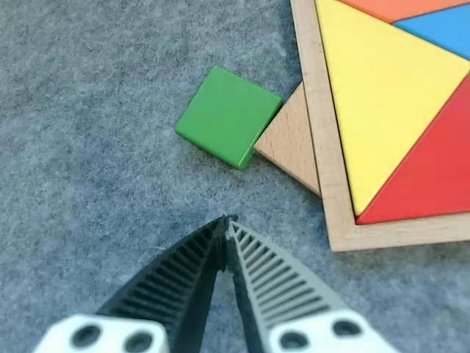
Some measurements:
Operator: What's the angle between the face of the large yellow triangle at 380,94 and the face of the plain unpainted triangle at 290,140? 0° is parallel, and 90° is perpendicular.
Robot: 5°
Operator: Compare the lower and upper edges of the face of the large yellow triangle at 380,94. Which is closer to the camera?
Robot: Lower
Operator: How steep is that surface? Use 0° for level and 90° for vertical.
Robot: 2°
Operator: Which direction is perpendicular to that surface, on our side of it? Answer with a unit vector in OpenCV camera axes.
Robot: x=-0.30, y=-0.17, z=-0.94
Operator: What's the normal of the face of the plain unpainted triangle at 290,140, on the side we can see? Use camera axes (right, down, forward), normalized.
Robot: x=-0.22, y=-0.16, z=-0.96
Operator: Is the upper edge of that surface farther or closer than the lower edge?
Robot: Farther
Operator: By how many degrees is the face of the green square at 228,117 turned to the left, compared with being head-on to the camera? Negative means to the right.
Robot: 15
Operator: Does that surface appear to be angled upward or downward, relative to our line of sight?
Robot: Up
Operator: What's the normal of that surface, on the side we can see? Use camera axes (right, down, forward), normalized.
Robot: x=-0.23, y=-0.16, z=-0.96
